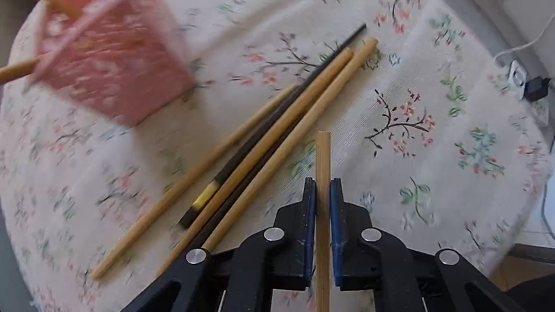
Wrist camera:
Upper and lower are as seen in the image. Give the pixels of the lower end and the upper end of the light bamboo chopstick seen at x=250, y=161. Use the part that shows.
x=158, y=275 and x=351, y=50
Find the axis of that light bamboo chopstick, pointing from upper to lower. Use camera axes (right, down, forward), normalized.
[-0.66, 0.75, -0.03]
